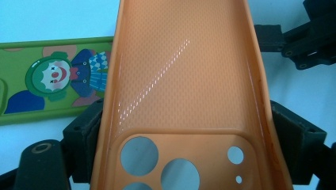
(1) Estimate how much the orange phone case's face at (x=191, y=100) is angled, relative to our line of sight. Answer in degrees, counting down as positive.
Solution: -21
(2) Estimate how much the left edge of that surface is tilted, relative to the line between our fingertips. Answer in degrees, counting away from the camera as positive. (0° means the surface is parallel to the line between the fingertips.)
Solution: -2
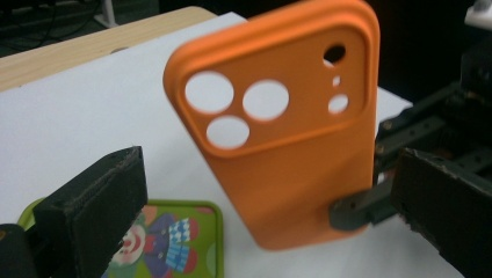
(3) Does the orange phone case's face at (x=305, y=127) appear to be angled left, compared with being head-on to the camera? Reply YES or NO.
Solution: NO
